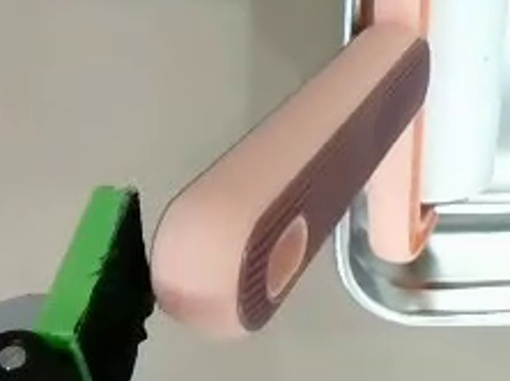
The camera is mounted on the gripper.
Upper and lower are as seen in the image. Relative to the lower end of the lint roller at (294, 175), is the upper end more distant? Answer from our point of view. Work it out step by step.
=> Ends: upper (418, 33); lower (168, 314)
Axis, lower to upper (right, down, forward): x=0.45, y=-0.48, z=0.75
Result: yes
